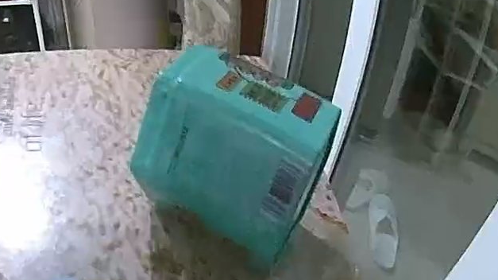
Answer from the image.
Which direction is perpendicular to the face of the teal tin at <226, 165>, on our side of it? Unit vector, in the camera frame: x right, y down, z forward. (-0.26, 0.10, -0.96)
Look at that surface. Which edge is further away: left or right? the left edge
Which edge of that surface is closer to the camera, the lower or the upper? the upper edge
